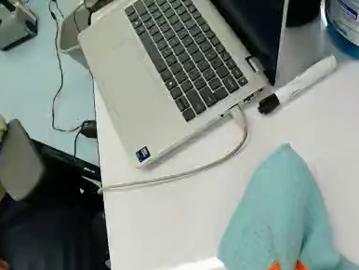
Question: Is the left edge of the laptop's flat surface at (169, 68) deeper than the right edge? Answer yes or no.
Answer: Yes.

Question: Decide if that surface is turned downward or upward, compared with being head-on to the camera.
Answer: Upward.

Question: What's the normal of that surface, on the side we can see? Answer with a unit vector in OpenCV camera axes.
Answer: (-0.50, -0.51, -0.70)

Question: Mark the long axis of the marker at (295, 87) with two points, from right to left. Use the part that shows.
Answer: (336, 60) and (259, 111)

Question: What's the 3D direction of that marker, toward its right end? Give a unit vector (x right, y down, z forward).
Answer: (0.80, -0.58, -0.15)

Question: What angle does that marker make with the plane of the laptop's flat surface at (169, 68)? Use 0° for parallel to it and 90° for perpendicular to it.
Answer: 0°.

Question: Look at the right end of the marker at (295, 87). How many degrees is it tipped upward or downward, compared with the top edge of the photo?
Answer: Upward by 33°.

